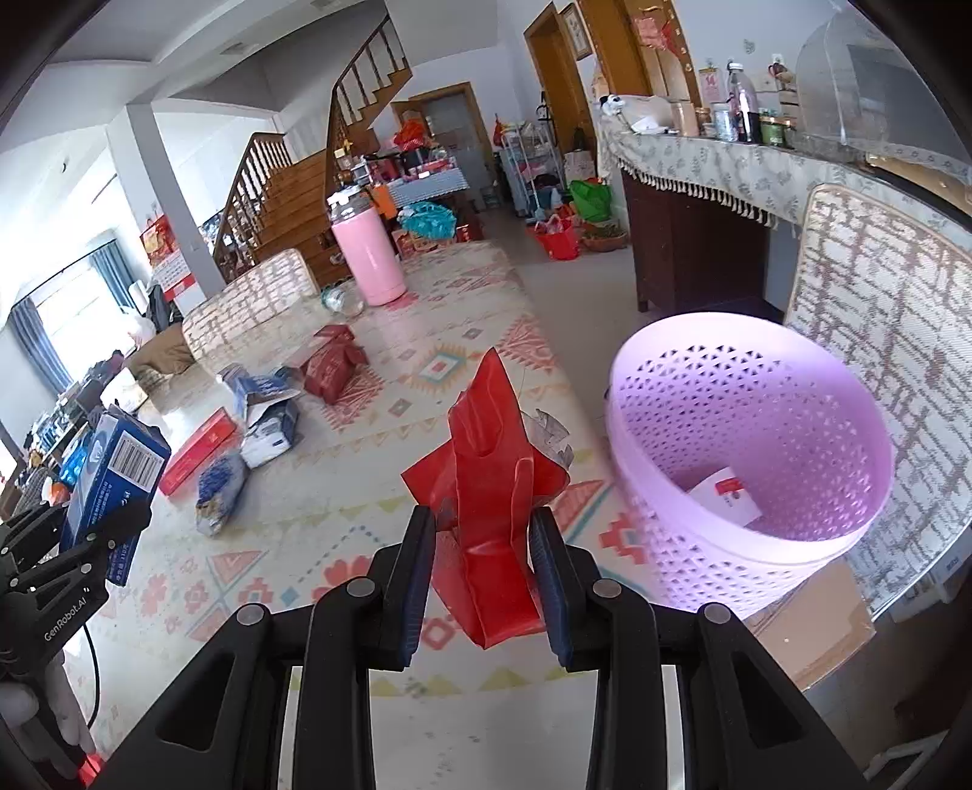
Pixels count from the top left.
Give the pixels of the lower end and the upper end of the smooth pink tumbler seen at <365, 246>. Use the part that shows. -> <389, 302> and <342, 190>
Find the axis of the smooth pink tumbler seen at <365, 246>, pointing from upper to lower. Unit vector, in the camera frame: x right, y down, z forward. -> [0.27, 0.77, 0.57]
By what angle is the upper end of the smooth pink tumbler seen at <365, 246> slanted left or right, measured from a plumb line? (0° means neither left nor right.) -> 0°.
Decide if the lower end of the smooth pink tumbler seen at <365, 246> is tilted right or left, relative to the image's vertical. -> Right.
